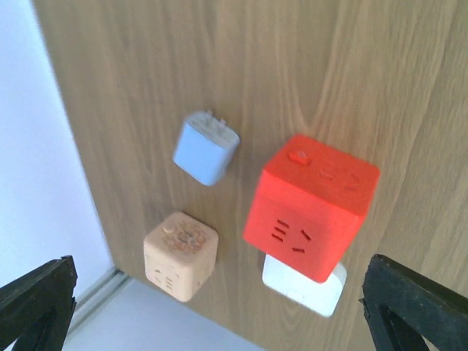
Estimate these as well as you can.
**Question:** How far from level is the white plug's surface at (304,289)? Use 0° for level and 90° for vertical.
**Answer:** 1 degree

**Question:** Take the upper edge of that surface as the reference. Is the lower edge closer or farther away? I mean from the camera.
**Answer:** farther away

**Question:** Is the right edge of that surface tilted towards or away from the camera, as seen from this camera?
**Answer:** towards

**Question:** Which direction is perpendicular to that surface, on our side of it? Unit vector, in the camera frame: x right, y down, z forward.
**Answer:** x=-0.49, y=0.45, z=-0.75

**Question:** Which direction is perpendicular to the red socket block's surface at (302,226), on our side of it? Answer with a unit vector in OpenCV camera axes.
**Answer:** x=-0.48, y=0.47, z=-0.74

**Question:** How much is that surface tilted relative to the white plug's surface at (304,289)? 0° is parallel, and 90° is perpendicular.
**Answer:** 2 degrees

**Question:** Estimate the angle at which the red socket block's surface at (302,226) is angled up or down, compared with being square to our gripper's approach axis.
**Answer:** 6 degrees down

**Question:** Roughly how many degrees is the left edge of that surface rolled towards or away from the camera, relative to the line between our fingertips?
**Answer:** 32 degrees away

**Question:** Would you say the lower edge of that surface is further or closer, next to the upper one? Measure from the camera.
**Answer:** further

